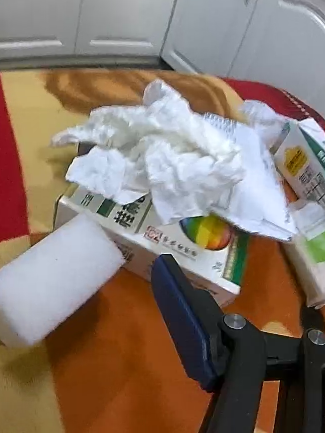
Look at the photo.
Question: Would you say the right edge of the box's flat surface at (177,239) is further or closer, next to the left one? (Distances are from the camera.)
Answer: further

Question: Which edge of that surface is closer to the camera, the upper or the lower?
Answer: lower

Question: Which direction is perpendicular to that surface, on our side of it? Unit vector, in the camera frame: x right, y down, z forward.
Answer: (0.35, -0.54, -0.77)

